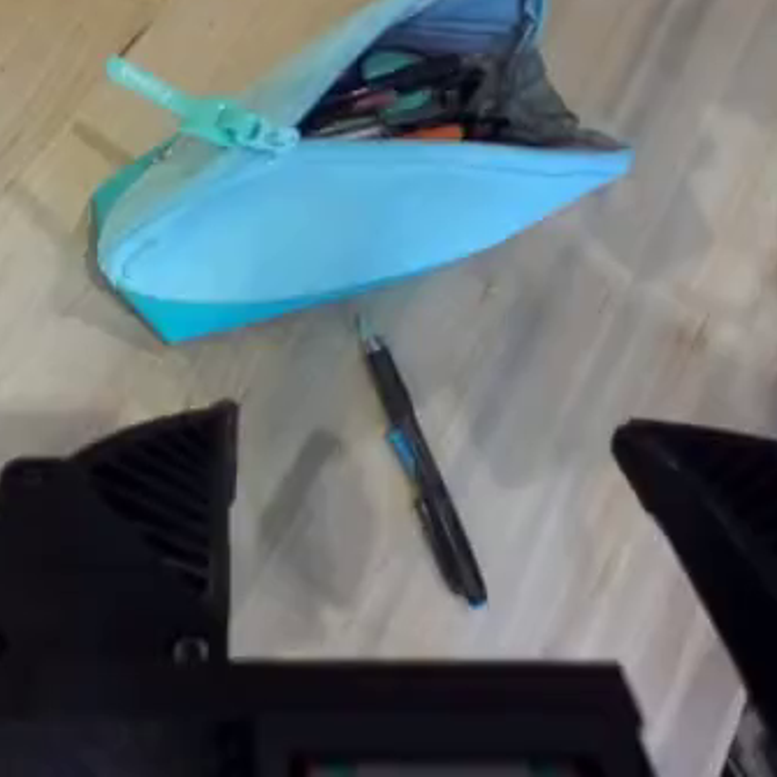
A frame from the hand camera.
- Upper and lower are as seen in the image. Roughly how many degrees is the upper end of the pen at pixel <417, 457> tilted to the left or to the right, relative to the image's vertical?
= To the left by 21 degrees.
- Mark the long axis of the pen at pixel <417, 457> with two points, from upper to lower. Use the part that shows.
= <362, 317> and <475, 607>
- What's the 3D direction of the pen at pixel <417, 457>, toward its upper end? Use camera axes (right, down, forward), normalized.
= x=-0.36, y=-0.93, z=-0.03
